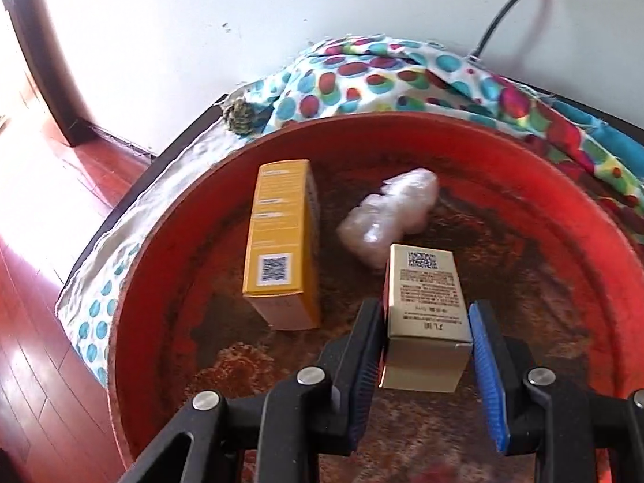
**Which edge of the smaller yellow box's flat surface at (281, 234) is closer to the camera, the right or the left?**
right

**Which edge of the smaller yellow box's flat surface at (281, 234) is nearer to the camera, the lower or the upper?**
lower

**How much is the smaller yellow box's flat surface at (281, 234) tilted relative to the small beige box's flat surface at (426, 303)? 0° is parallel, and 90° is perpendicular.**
15 degrees

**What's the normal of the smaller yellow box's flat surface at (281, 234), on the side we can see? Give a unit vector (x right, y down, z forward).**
x=-0.16, y=-0.53, z=-0.83

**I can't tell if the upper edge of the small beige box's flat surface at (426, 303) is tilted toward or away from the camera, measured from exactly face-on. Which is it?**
away

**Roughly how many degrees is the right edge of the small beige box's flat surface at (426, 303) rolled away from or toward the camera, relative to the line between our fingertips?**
away by 5 degrees

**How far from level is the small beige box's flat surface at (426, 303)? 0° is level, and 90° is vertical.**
14 degrees

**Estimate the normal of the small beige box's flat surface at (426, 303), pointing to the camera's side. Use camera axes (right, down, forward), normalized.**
x=-0.09, y=-0.72, z=-0.68

